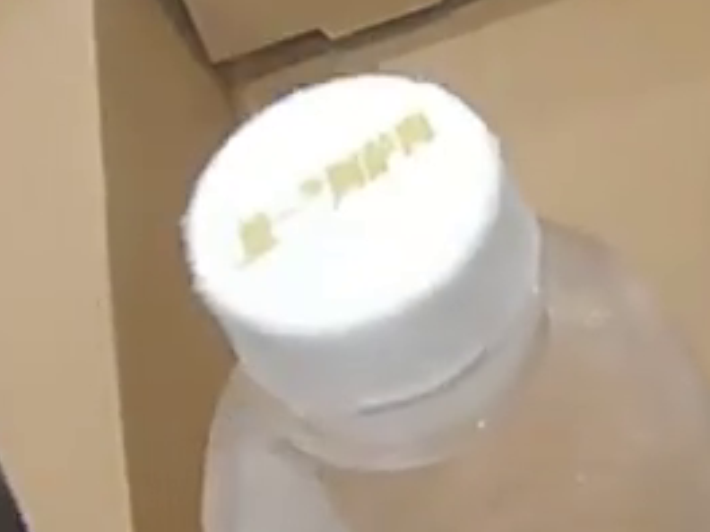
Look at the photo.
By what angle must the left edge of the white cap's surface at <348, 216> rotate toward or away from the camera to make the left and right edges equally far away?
Turn it 14° toward the camera.

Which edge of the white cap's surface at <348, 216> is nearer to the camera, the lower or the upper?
Lower.

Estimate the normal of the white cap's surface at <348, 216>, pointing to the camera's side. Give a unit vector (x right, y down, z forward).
x=-0.20, y=-0.48, z=-0.85

